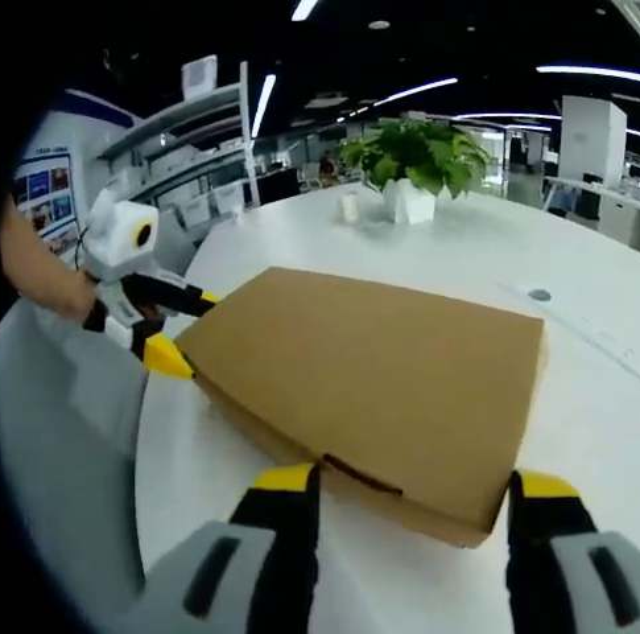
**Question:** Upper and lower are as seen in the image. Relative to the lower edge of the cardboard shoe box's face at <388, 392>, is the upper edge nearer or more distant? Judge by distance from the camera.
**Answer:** more distant

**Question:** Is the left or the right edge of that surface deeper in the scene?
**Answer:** the left edge

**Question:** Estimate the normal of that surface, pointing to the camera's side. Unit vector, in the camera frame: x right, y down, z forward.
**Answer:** x=-0.24, y=-0.81, z=-0.53

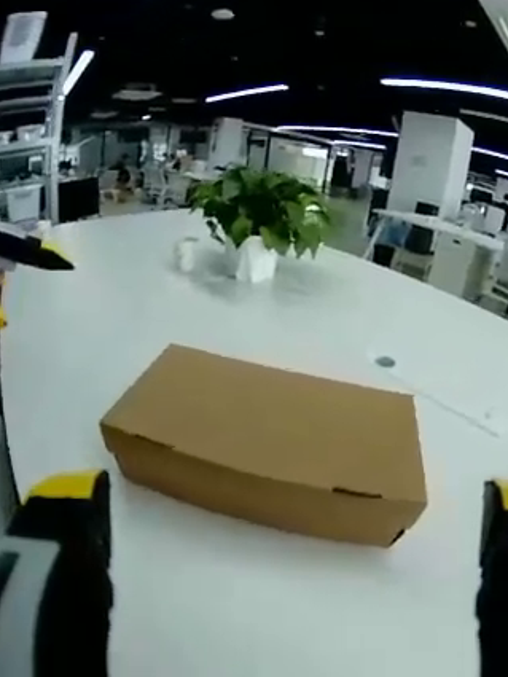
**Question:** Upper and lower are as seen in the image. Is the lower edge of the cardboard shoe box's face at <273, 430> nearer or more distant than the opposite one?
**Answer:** nearer

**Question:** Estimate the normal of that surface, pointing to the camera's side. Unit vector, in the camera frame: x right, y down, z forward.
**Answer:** x=0.07, y=-0.86, z=-0.50

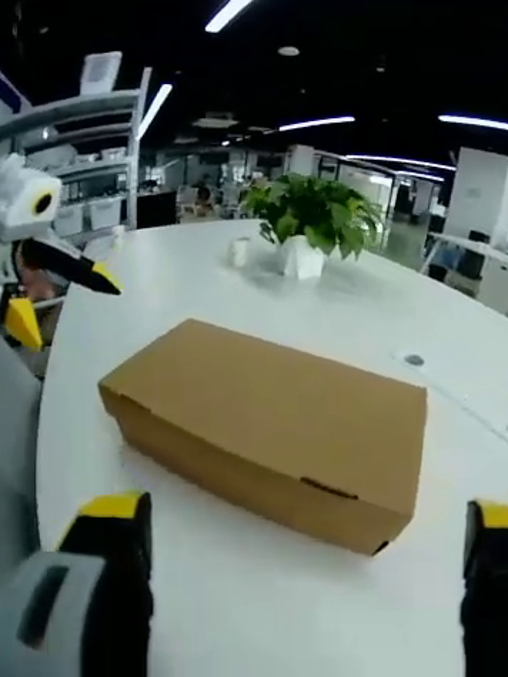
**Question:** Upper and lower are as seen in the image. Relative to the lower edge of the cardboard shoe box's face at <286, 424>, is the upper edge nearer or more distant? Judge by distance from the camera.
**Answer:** more distant

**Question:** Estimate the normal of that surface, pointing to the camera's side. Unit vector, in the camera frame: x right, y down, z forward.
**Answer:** x=0.02, y=-0.87, z=-0.50

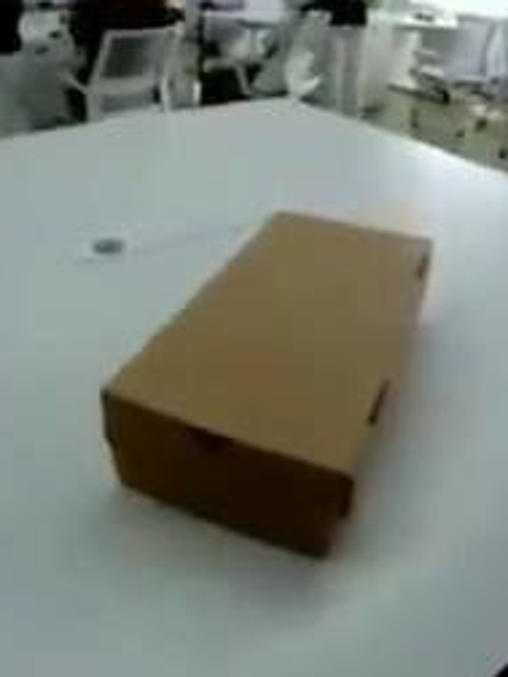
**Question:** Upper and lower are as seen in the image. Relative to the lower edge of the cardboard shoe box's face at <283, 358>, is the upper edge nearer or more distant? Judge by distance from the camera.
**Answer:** more distant

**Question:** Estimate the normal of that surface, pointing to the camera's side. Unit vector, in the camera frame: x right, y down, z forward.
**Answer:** x=0.02, y=-0.80, z=-0.60

